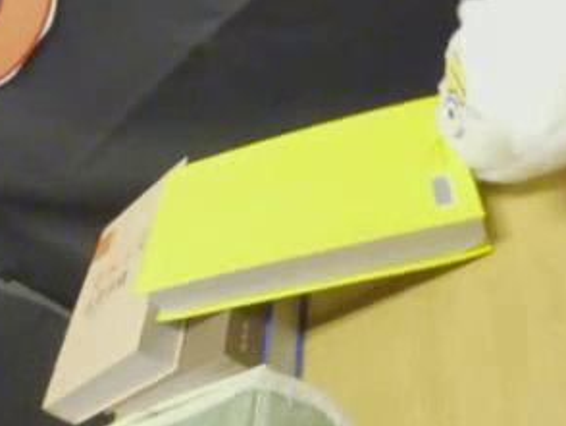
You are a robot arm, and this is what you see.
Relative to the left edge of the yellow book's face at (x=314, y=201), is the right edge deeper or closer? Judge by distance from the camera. closer
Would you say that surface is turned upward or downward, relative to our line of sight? up
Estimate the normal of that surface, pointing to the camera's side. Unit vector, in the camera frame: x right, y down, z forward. x=-0.36, y=-0.71, z=-0.60
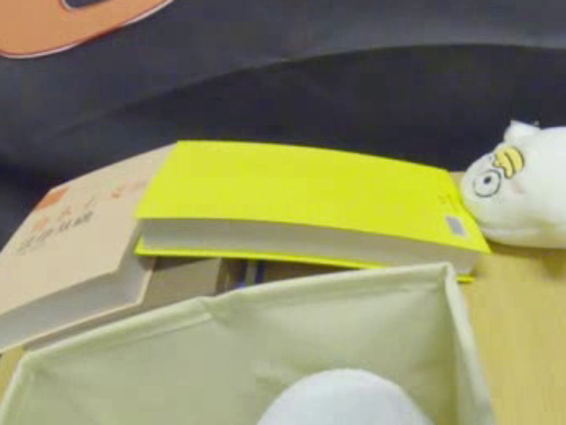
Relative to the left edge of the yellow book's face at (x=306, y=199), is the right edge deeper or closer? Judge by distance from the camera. deeper
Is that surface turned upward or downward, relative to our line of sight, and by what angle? up by 60 degrees
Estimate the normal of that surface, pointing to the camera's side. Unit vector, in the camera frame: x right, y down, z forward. x=0.15, y=-0.84, z=-0.52
